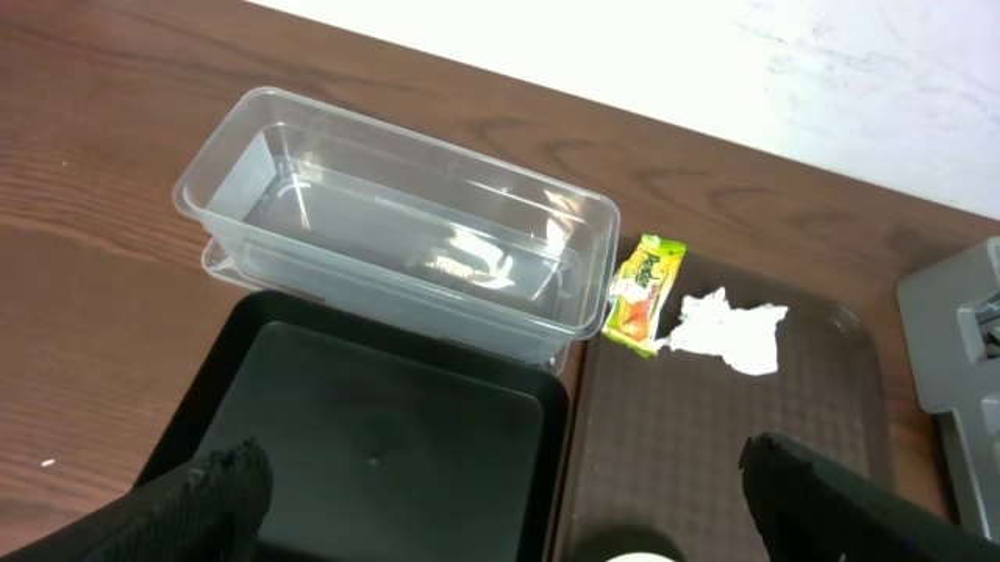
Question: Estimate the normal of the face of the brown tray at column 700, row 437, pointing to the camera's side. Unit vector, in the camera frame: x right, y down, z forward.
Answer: [0.19, -0.46, -0.87]

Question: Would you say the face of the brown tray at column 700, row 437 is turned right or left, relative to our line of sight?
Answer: Right.

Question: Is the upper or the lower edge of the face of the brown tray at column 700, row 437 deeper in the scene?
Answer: Upper.

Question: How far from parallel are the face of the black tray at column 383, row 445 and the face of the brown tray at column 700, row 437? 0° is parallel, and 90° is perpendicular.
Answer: 1 degree.

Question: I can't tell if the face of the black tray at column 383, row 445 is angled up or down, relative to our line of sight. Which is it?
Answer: Up.

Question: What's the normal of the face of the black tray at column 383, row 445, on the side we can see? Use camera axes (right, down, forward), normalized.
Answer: [0.19, -0.47, -0.86]

